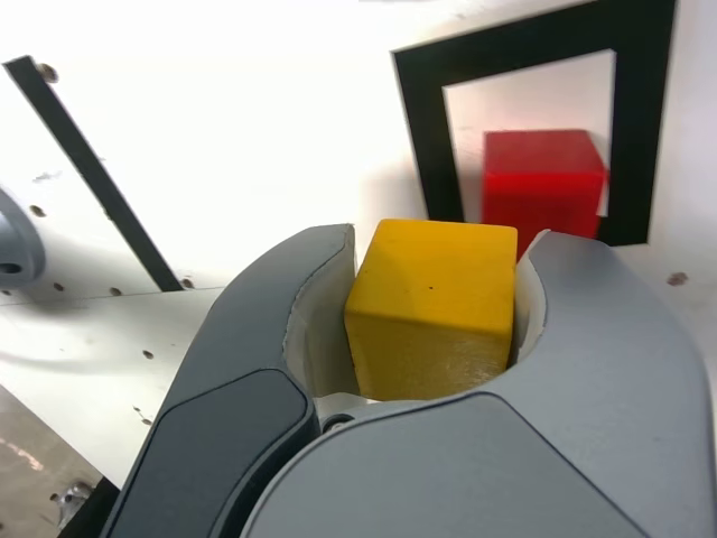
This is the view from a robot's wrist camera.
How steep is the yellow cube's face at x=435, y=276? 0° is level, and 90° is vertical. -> 80 degrees
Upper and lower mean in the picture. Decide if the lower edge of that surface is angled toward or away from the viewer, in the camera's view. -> toward
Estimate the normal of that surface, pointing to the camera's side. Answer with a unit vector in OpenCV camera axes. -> (-0.14, -0.68, -0.72)
